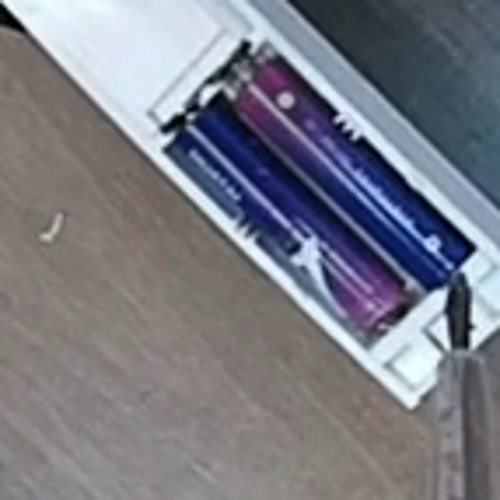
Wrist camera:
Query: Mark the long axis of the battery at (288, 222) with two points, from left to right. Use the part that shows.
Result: (184, 123) and (393, 320)
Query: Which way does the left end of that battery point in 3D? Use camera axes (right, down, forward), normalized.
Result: [-0.73, -0.69, -0.03]
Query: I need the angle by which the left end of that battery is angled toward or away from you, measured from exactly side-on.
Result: 2 degrees toward me
